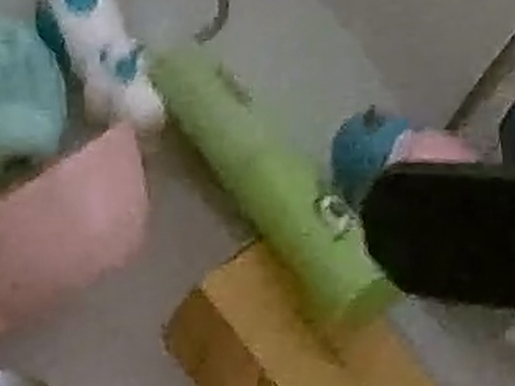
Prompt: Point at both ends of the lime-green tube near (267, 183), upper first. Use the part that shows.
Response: (166, 44) and (366, 324)

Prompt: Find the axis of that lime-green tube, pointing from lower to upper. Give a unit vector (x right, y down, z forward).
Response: x=-0.50, y=-0.70, z=0.50

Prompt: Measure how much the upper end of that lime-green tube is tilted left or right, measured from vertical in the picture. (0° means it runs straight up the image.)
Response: Left by 35°.

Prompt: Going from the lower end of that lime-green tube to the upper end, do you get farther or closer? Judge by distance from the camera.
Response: Farther.

